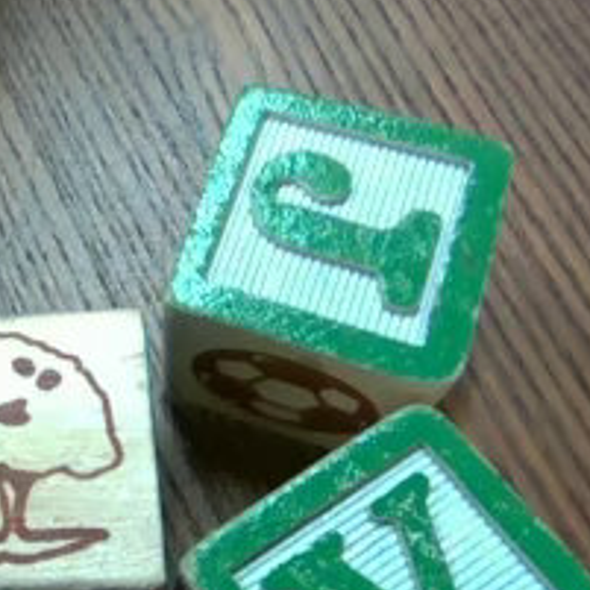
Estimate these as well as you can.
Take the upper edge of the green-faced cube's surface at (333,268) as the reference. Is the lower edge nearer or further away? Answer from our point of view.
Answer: nearer
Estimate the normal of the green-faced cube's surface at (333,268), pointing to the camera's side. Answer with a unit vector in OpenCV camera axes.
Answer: x=0.10, y=-0.41, z=-0.91
